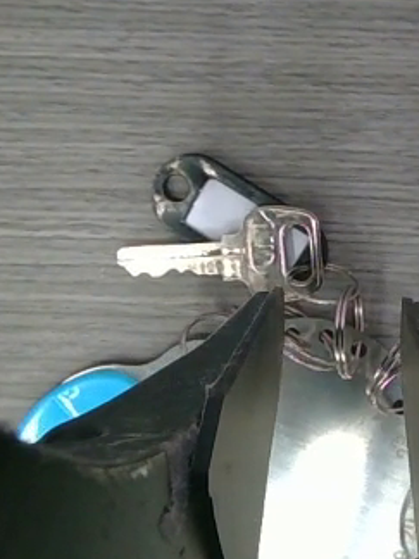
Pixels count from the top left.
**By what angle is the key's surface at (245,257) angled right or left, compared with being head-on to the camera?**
11° left.

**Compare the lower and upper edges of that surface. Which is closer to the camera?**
Upper.

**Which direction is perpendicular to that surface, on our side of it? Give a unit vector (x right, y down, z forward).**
x=-0.24, y=0.23, z=-0.94

